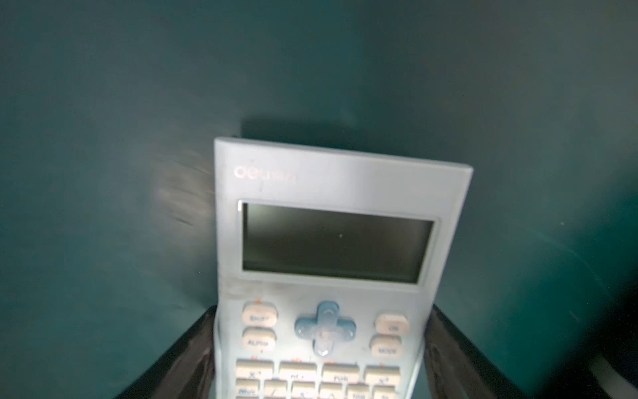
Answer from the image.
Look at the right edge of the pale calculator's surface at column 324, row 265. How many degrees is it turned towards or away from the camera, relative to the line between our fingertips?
Away from the camera by 2°
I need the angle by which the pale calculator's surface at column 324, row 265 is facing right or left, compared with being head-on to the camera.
Right by 5°
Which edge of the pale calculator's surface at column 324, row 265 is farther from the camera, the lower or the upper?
The lower edge
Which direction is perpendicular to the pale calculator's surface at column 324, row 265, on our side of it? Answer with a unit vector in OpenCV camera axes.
(0.05, 0.27, -0.96)
